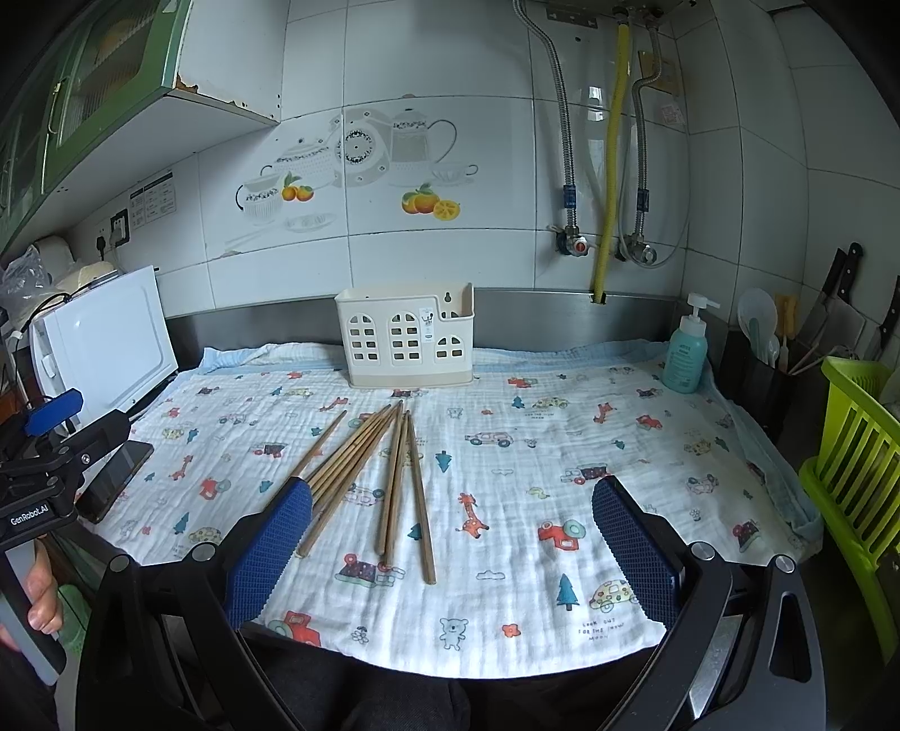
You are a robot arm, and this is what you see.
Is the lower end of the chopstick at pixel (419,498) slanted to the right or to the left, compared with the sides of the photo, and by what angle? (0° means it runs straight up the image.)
To the right by 8°.
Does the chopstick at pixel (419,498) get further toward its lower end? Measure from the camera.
No.
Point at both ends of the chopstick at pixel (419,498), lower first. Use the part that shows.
(433,584) and (408,410)
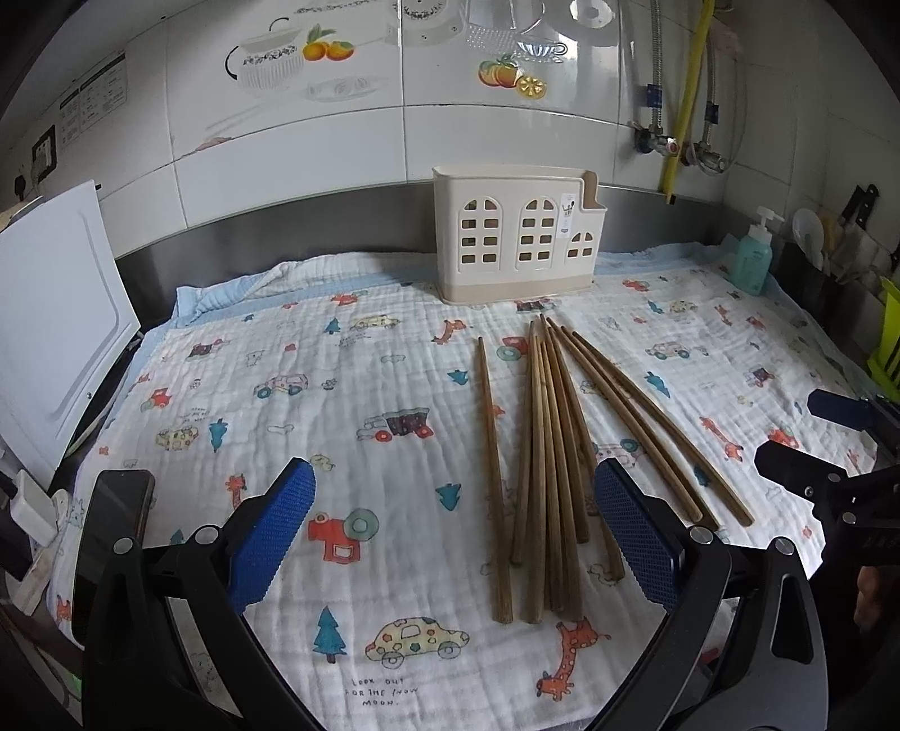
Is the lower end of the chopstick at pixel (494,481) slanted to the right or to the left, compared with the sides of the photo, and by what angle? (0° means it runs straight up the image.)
To the right by 5°.
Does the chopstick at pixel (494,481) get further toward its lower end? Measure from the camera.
No.
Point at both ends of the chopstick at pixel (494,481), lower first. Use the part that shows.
(504,623) and (480,337)
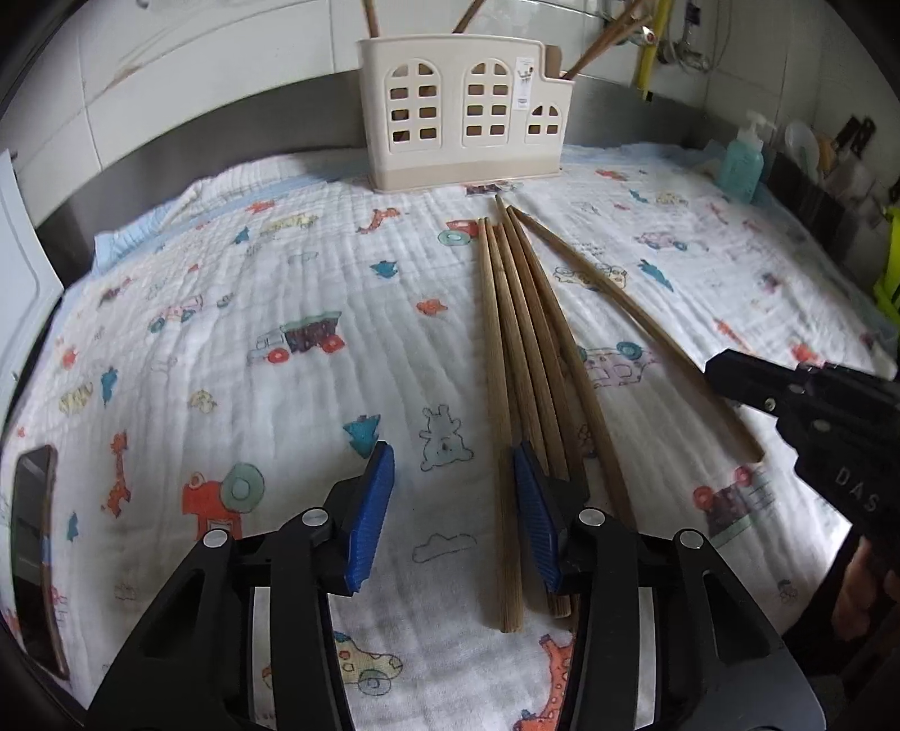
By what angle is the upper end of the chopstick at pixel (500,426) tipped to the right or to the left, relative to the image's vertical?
To the left by 4°.
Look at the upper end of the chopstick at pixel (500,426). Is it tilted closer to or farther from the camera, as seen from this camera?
Farther from the camera.
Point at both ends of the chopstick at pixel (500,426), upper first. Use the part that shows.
(480,219) and (510,632)
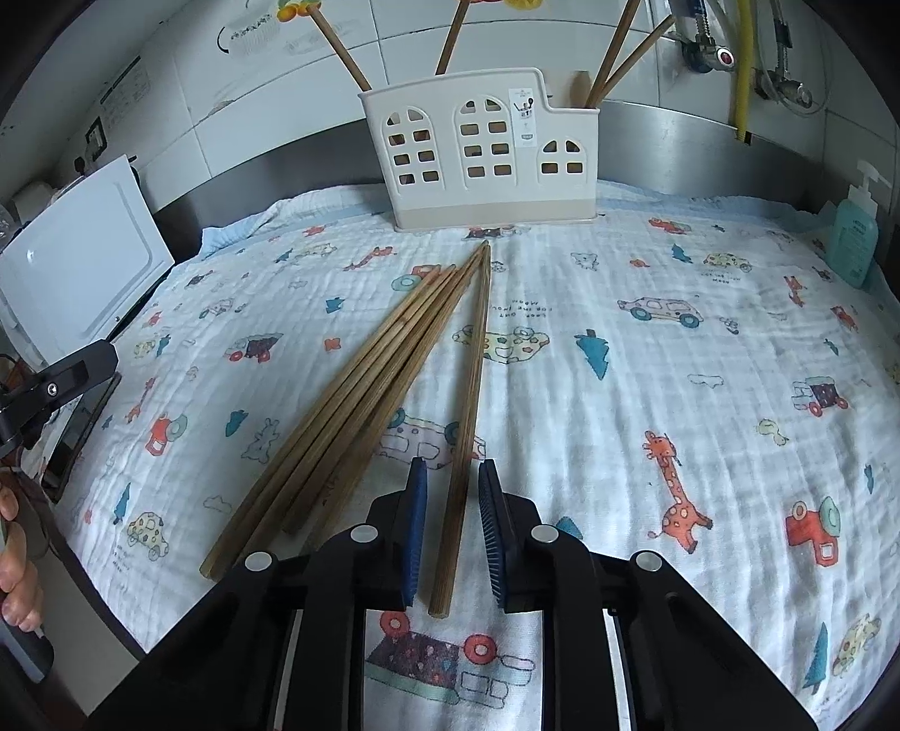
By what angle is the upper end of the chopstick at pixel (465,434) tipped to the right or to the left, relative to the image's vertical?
To the right by 8°.
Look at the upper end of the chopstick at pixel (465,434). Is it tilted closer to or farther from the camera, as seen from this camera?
Farther from the camera.
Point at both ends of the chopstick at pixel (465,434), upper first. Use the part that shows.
(489,248) and (438,617)
